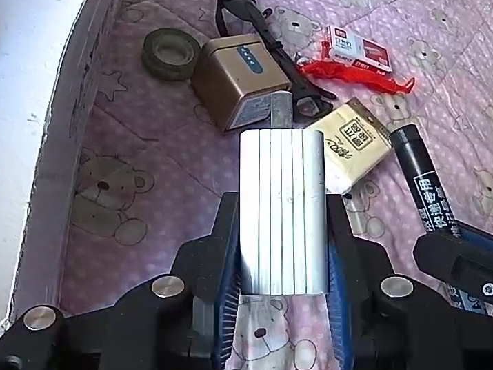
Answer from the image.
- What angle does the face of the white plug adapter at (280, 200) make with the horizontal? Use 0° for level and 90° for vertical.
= 30°
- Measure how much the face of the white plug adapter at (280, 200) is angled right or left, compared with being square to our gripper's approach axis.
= Left by 2°
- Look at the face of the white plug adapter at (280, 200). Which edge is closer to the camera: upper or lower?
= Lower
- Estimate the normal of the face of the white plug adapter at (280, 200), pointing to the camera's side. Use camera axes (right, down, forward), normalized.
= x=-0.09, y=-0.21, z=-0.97
